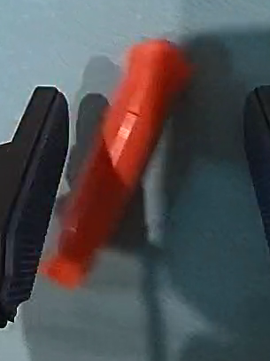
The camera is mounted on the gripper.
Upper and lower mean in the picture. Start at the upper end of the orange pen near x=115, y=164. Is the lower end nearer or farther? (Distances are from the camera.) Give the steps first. Ends: lower x=59, y=283; upper x=171, y=42
Axis, upper to lower (right, down, forward): x=-0.41, y=0.90, z=0.16
Result: farther
